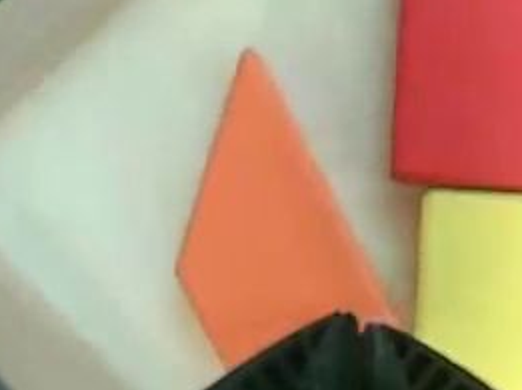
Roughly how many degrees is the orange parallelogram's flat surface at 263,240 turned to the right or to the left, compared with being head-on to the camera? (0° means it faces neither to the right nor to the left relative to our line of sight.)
12 degrees left
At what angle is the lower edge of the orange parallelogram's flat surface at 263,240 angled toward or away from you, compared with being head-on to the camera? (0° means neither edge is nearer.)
3 degrees away
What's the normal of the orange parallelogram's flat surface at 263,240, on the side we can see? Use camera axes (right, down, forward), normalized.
[-0.22, 0.00, -0.98]
